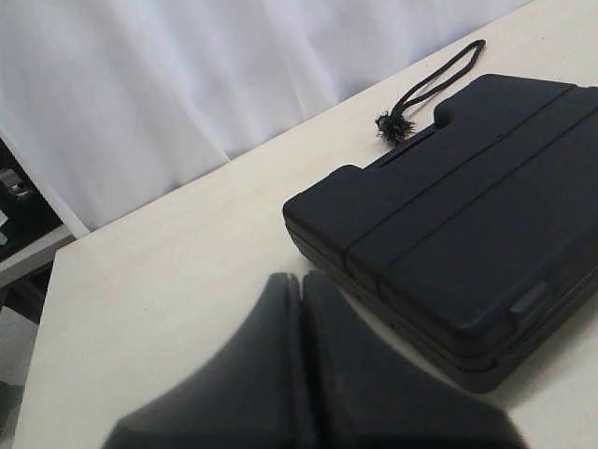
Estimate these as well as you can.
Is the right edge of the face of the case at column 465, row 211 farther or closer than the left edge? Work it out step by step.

Normal (right, down, forward): [-0.36, -0.74, -0.57]
Result: closer

